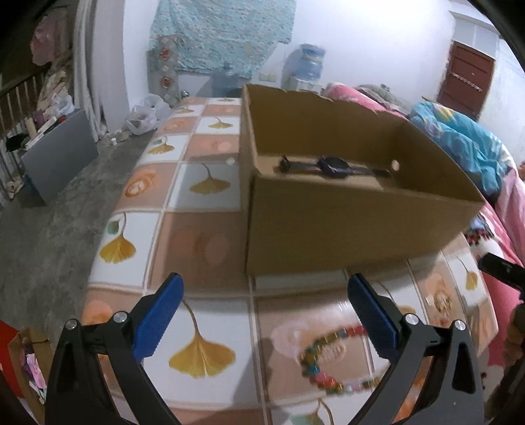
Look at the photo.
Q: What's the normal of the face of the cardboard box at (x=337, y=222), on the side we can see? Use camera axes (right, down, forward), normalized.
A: x=0.07, y=0.77, z=-0.64
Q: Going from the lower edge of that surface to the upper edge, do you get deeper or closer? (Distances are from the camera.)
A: closer
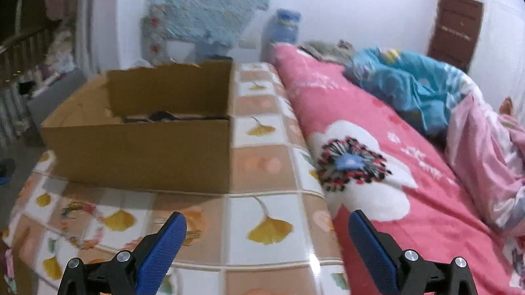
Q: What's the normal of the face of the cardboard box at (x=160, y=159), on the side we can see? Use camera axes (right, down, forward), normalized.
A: x=0.05, y=0.64, z=-0.77
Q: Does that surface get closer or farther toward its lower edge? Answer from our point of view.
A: farther
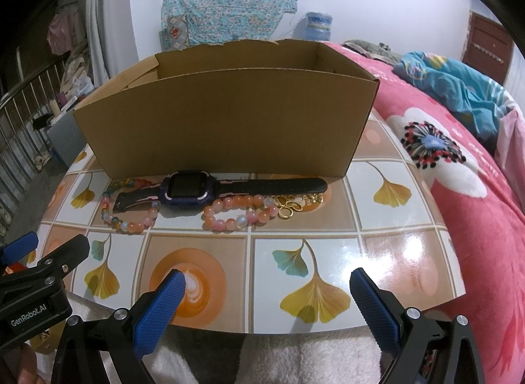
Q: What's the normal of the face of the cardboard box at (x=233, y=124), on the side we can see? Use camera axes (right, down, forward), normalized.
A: x=-0.04, y=0.79, z=-0.61
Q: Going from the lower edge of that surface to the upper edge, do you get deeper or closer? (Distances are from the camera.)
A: closer
